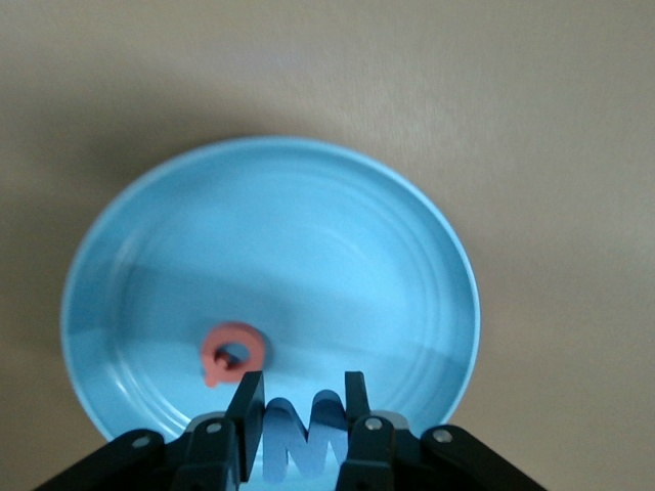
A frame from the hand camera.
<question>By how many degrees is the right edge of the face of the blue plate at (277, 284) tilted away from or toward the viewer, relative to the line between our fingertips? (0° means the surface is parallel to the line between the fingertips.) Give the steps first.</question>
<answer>Normal (right, down, forward): [0.10, 0.29, -0.95]
Line between the fingertips: [1.00, -0.01, 0.00]
Result: 6° away</answer>
